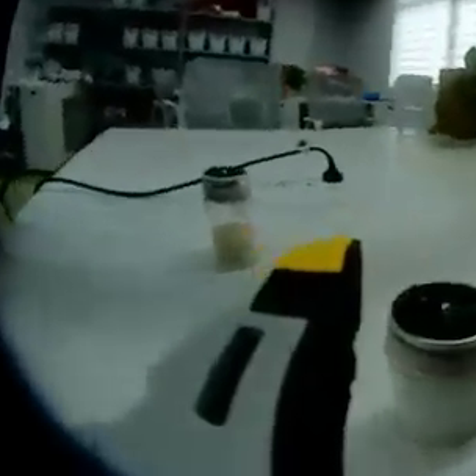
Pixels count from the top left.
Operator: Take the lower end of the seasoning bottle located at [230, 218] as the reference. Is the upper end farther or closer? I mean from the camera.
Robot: closer
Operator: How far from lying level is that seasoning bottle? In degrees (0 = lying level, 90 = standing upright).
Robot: 89 degrees
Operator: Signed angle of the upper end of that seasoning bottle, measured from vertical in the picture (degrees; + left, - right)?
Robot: 8
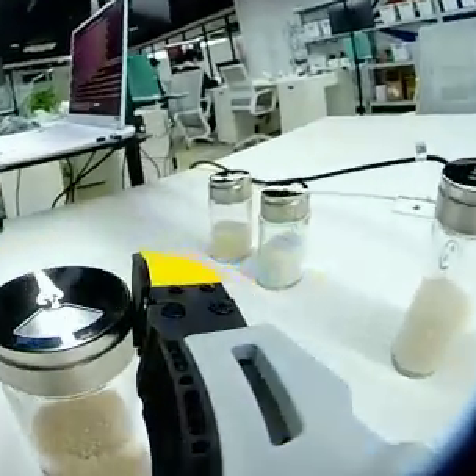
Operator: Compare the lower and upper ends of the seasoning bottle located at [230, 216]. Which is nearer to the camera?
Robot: upper
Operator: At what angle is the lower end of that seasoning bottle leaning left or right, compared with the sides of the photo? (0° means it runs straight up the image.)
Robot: 1 degree right
